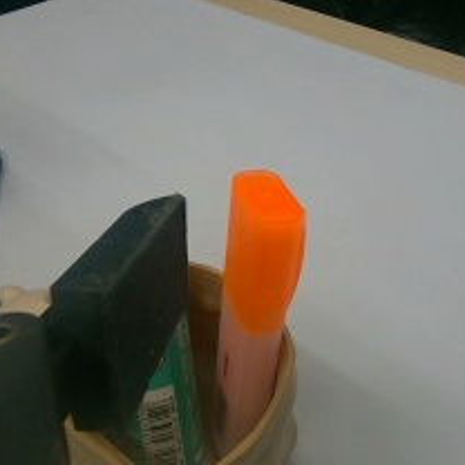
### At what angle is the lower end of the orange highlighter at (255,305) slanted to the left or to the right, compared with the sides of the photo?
8° to the left

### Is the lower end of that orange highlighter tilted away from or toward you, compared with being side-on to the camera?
away from me

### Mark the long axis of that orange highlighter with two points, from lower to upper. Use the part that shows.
(233,456) and (275,172)

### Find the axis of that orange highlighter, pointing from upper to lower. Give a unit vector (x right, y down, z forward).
x=-0.08, y=0.80, z=0.59

